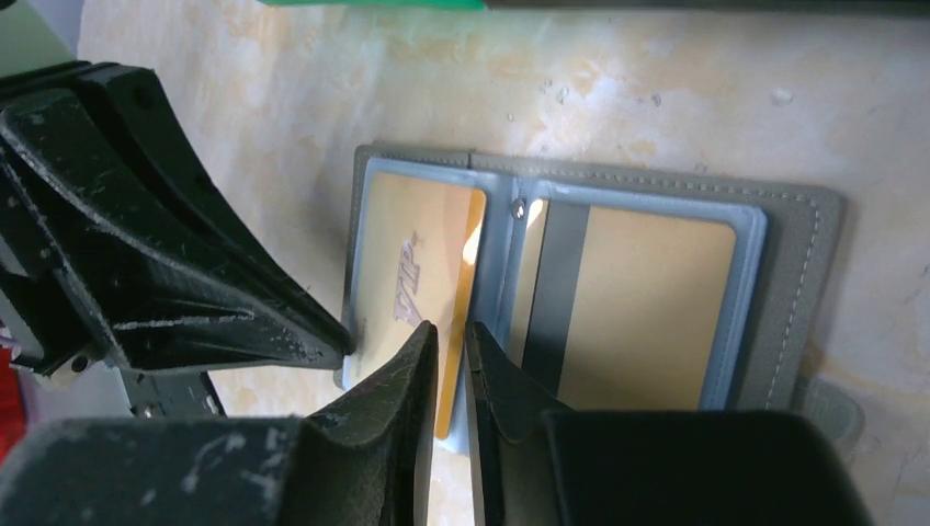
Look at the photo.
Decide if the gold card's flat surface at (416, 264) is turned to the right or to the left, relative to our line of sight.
Left
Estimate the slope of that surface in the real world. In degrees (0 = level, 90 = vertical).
2 deg
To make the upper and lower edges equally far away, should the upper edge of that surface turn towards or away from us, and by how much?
Turn it away from us by 4 deg
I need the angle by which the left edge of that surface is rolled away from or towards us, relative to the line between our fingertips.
Away by 38 deg
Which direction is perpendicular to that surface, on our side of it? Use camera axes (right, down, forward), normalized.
[-0.61, 0.04, -0.79]
